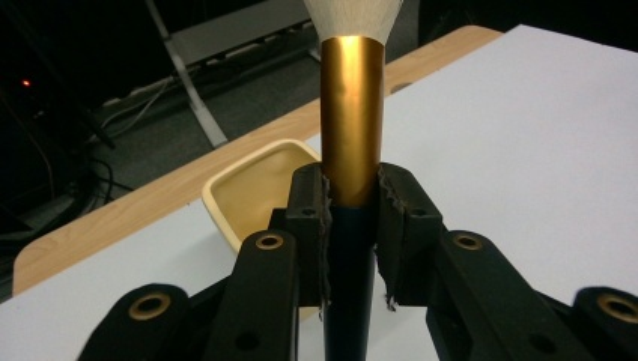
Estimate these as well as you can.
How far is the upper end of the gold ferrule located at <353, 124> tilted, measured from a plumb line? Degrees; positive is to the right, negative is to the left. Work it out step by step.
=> Ends: upper <353, 36>; lower <354, 206>
Axis, lower to upper (right, down, forward): x=-0.03, y=-0.97, z=-0.23
Up: x=-0.14, y=-0.68, z=-0.72
Result: 5
